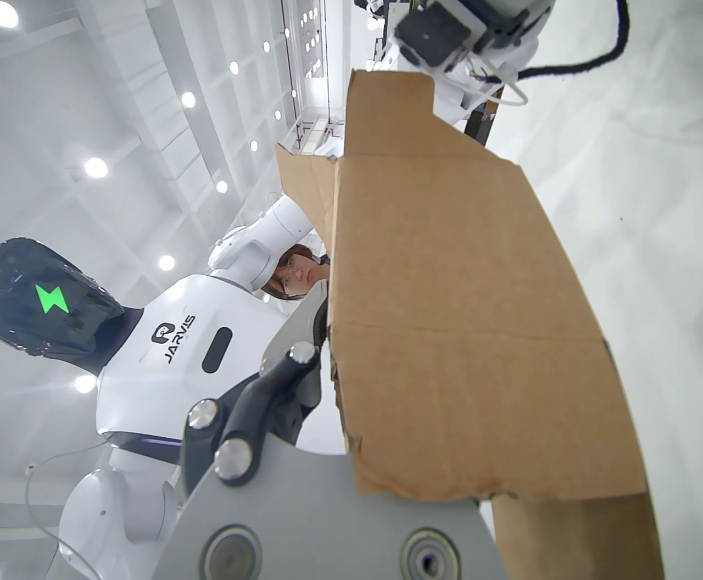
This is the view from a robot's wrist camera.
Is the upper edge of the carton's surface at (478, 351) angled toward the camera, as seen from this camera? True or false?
false
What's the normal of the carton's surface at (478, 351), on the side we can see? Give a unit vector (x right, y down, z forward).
[0.03, -0.52, -0.85]
